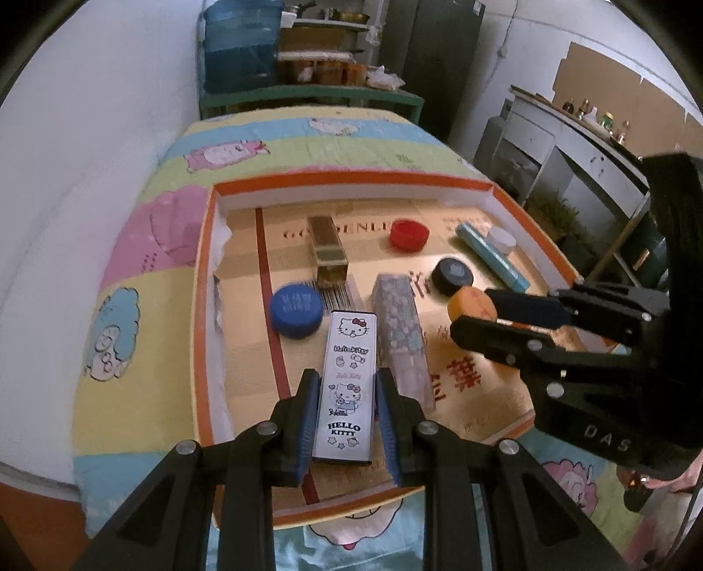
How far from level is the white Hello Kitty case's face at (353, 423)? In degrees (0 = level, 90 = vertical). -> 4°
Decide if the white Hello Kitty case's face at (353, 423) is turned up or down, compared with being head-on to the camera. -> Up
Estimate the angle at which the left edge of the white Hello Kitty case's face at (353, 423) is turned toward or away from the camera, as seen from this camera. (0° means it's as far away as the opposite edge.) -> 10° toward
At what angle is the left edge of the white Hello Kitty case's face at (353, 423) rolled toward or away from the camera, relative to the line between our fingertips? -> 8° toward
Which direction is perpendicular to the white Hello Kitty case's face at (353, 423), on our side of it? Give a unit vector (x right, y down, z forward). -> x=0.16, y=-0.60, z=-0.78
